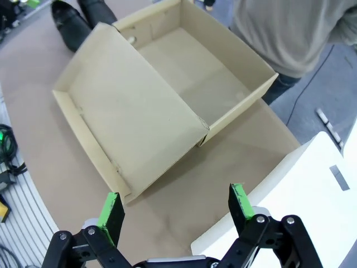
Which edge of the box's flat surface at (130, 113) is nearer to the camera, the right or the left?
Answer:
The right edge
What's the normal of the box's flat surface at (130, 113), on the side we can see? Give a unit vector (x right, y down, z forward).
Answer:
[-0.41, 0.09, -0.91]
